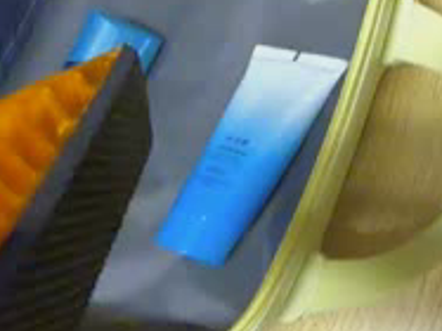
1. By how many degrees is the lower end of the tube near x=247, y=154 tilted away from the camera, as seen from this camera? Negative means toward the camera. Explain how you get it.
Ends: lower x=186, y=259; upper x=305, y=45
Axis, upper to lower (right, down, forward): x=-0.43, y=0.90, z=-0.06
Result: -5
